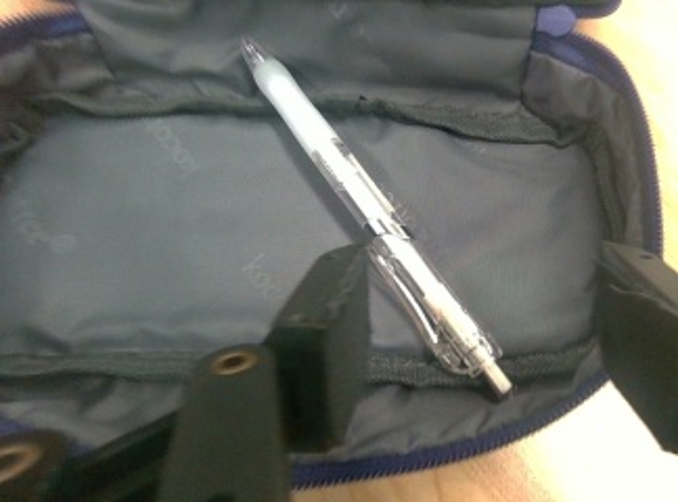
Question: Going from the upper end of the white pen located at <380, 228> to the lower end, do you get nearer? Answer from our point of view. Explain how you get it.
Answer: Ends: lower <498, 400>; upper <249, 36>
Axis, upper to lower (right, down, forward): x=0.52, y=0.81, z=-0.27
Result: Yep.

